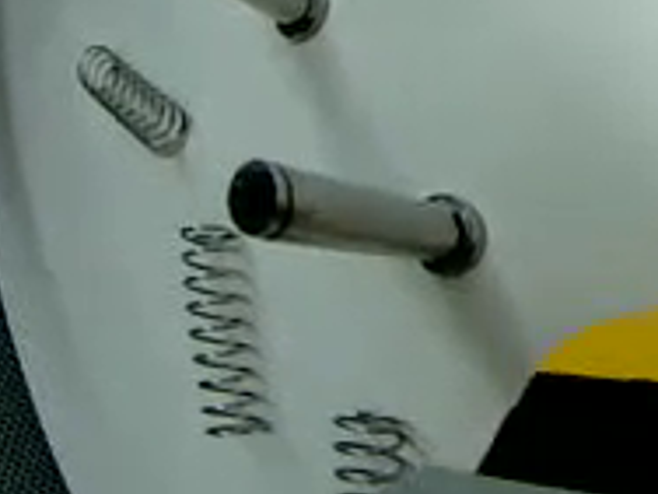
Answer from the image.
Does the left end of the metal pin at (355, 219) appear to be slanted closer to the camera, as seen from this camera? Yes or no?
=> yes
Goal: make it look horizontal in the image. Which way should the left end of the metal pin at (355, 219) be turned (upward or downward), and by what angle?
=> turn it 11 deg downward
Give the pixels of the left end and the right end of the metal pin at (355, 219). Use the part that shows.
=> (228, 191) and (485, 239)
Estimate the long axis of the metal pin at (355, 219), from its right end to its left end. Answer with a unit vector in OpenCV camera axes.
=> [-0.65, -0.06, -0.76]
